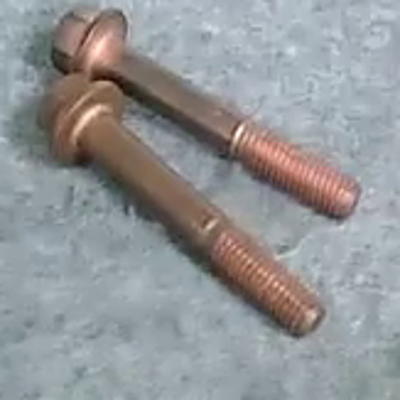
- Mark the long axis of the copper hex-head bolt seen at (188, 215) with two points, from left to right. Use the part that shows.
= (49, 91) and (315, 328)
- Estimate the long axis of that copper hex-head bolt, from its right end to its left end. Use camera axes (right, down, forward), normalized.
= [-0.70, -0.60, 0.38]
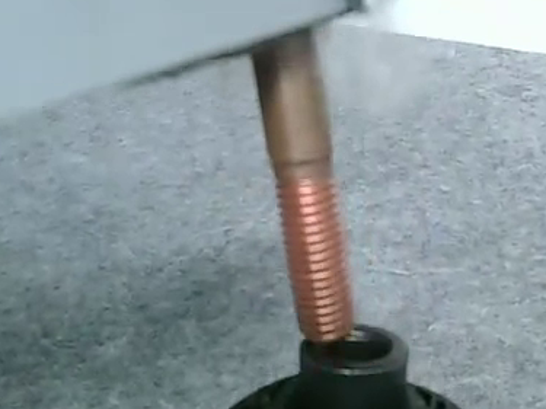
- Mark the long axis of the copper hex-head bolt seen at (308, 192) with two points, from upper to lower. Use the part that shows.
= (285, 33) and (329, 341)
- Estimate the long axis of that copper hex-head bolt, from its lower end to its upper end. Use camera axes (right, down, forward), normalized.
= [-0.15, -0.92, -0.37]
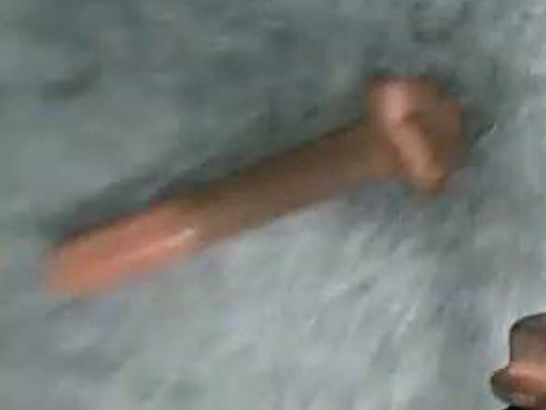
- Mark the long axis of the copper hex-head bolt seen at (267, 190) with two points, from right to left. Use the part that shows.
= (459, 111) and (46, 282)
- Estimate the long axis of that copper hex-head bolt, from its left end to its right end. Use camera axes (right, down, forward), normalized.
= [0.79, -0.36, -0.50]
